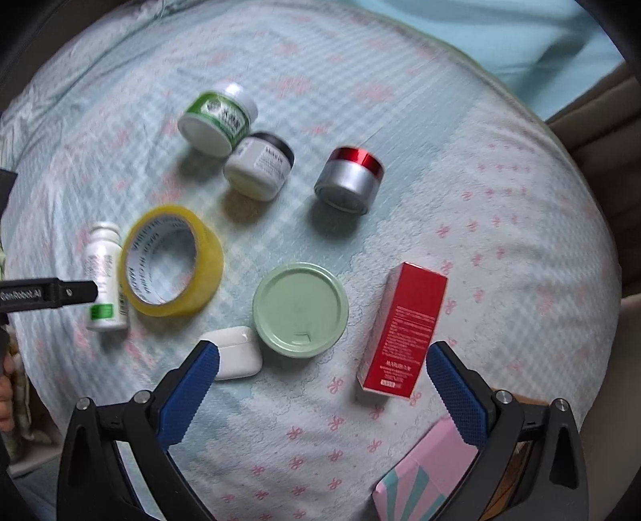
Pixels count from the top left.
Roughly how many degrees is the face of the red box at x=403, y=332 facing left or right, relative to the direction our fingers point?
left by 1 degree
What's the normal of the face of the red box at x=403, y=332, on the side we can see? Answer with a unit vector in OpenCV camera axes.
[-0.02, -0.18, -0.98]
